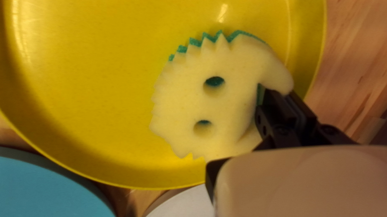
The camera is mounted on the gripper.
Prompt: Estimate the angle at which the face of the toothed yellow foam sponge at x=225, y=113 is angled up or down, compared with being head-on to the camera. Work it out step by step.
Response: Normal (right, down, forward): (0.02, 0.42, -0.91)
Result: Down by 27 degrees.

